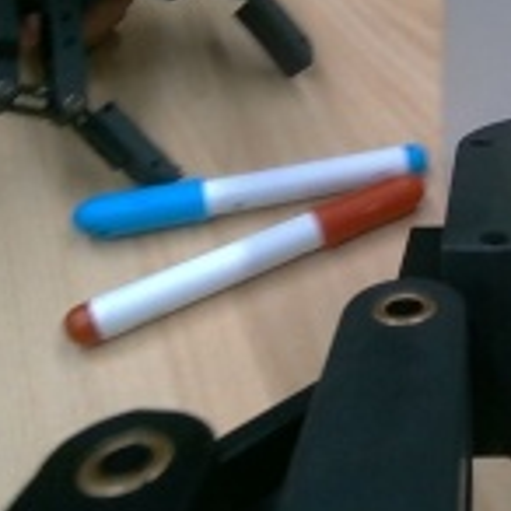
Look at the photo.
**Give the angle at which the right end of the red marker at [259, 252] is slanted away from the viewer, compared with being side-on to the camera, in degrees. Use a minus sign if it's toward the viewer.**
6

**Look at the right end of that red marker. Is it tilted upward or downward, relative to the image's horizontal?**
upward

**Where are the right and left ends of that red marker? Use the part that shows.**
[424, 186] and [66, 330]

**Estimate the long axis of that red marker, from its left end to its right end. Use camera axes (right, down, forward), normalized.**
x=0.93, y=-0.37, z=0.09

